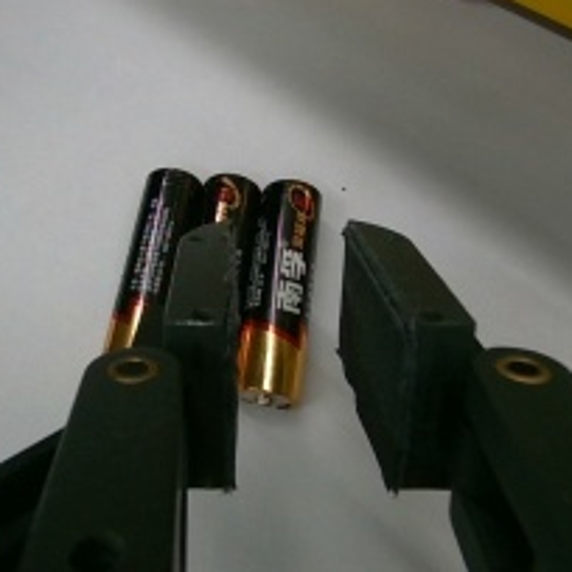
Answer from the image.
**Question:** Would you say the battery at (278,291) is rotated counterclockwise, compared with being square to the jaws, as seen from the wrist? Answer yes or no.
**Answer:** no

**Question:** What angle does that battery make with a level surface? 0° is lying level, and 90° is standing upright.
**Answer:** 0°

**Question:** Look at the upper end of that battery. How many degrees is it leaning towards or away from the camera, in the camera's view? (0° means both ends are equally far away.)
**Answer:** away by 23°

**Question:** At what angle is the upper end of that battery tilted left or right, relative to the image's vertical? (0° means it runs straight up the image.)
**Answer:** right by 7°

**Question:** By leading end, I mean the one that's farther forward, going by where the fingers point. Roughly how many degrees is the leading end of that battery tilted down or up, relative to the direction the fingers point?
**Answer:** up by 45°

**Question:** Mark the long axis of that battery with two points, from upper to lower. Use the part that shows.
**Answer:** (293,180) and (264,405)

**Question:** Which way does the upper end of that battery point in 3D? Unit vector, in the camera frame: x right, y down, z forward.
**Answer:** [0.12, -0.92, 0.38]

